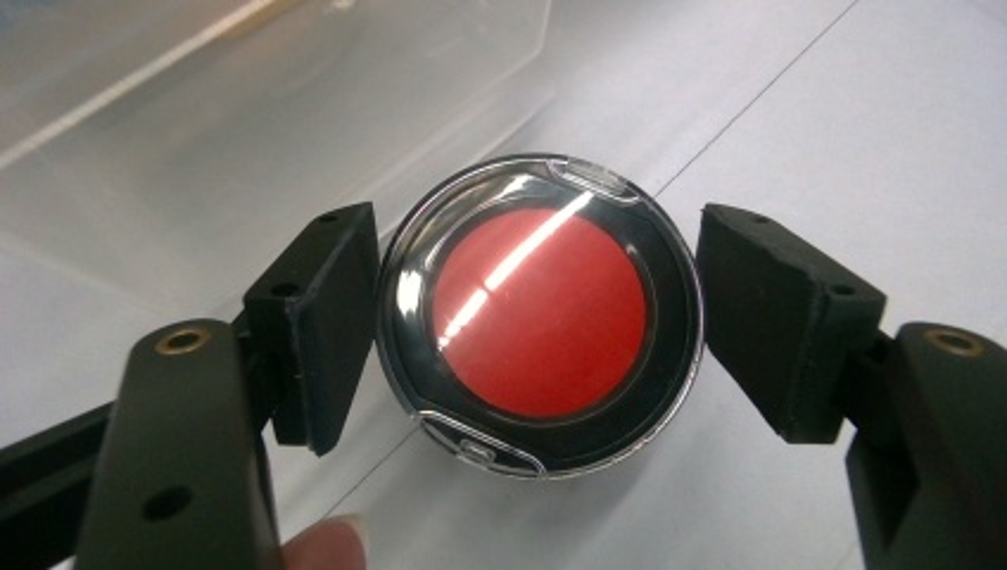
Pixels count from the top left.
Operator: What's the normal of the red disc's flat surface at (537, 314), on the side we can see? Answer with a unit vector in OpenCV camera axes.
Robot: x=-0.02, y=-0.24, z=-0.97
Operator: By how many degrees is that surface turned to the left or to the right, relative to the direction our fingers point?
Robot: 1 degree to the left
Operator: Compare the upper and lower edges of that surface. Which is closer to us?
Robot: The lower edge
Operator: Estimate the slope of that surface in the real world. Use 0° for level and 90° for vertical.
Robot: 6 degrees
